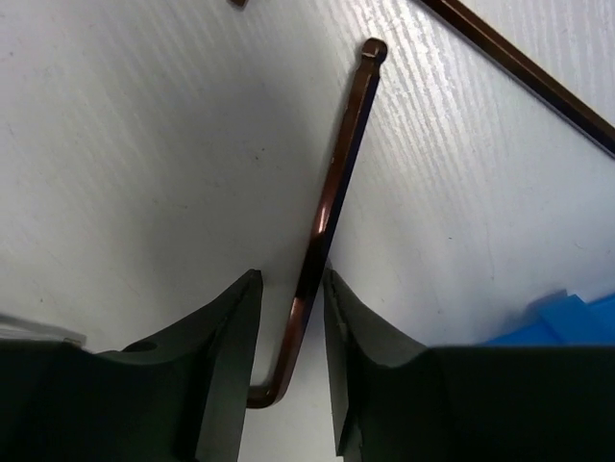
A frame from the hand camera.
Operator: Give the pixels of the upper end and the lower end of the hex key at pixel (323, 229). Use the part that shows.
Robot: (377, 39) and (271, 414)
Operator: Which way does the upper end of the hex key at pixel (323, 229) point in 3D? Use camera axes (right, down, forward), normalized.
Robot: x=0.23, y=-0.88, z=-0.42
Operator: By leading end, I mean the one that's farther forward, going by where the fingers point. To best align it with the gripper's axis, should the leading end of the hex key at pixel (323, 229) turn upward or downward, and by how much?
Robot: Turn it downward by 65°
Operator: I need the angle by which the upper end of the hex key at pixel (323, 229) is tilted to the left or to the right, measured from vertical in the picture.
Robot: To the right by 16°
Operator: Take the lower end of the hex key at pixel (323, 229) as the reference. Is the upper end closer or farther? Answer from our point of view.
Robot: Closer
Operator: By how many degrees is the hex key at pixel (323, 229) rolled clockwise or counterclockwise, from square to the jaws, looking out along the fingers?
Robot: Clockwise by 14°
